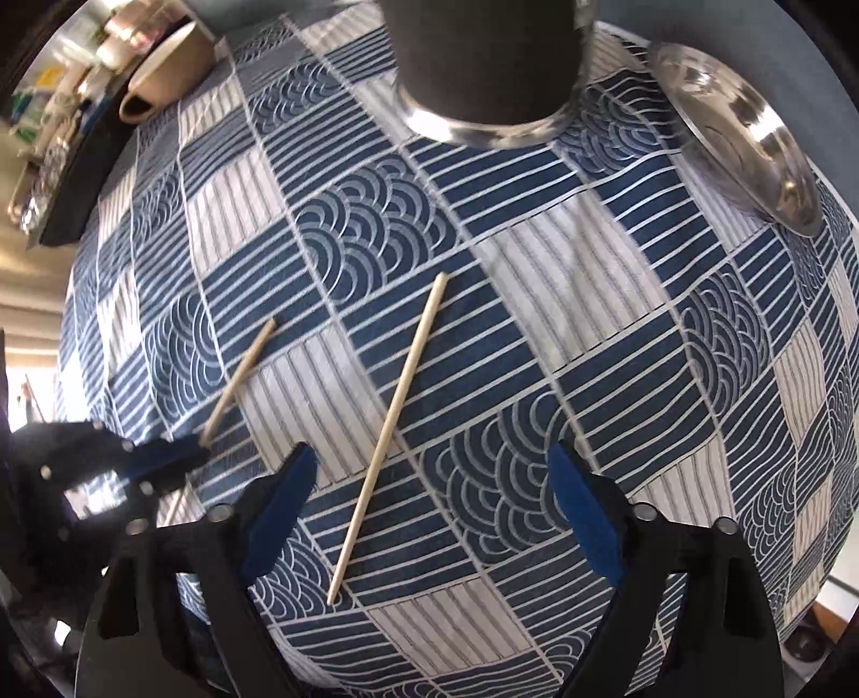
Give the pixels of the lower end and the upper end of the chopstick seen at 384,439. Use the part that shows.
328,604 and 444,272
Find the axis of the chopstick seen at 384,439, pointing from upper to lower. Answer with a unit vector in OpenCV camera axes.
x=-0.33, y=0.94, z=-0.04
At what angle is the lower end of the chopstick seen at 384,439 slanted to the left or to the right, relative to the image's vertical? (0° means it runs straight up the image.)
19 degrees to the left
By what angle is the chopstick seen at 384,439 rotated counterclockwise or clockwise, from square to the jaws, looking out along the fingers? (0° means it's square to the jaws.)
20 degrees clockwise
